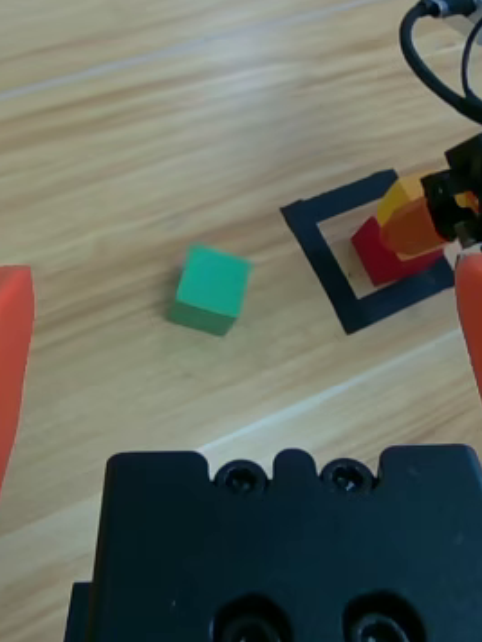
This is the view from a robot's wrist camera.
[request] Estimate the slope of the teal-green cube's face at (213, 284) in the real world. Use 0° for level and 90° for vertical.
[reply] 1 degree
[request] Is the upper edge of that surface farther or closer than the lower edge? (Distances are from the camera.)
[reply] farther
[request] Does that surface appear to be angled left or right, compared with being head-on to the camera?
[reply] right
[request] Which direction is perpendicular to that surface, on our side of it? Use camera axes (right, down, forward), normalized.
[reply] [0.21, -0.31, -0.93]
